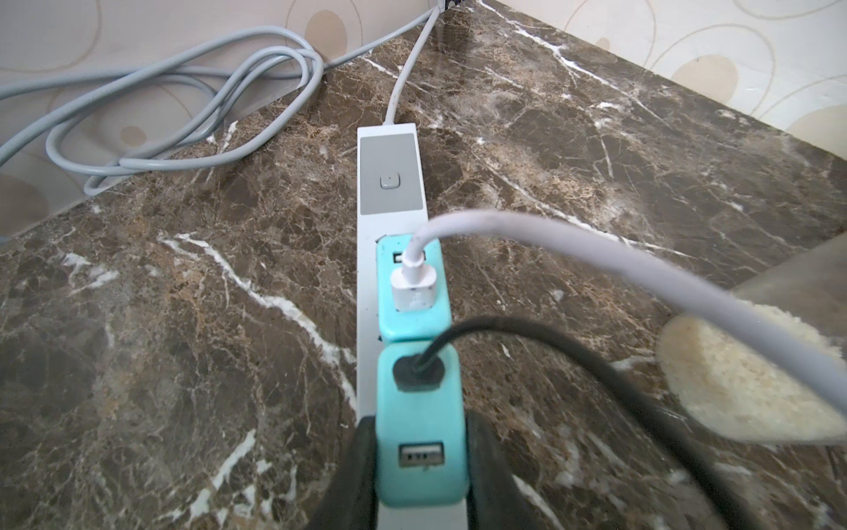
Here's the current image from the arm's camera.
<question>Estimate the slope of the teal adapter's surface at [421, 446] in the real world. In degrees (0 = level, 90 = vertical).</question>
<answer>11°.</answer>
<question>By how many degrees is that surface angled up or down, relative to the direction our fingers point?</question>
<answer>45° up.</answer>
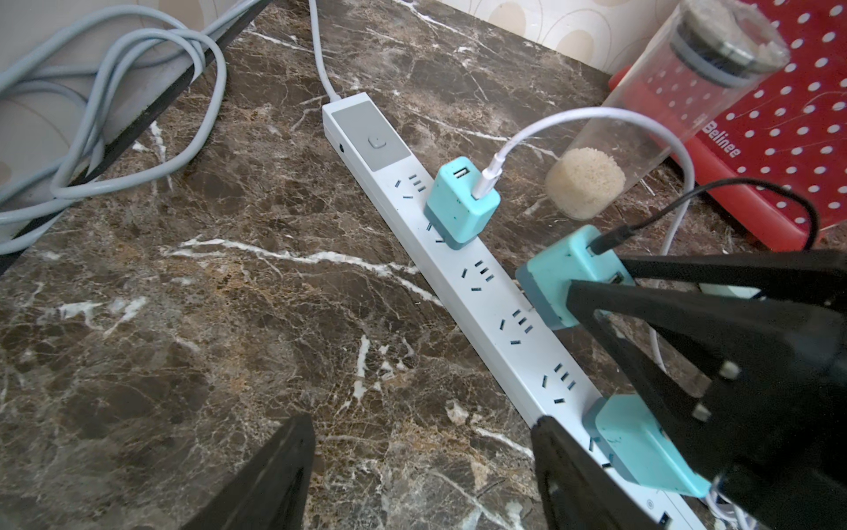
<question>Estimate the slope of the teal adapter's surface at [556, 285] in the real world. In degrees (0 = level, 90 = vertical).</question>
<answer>79°.</answer>
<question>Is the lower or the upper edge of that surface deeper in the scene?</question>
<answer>Lower.</answer>
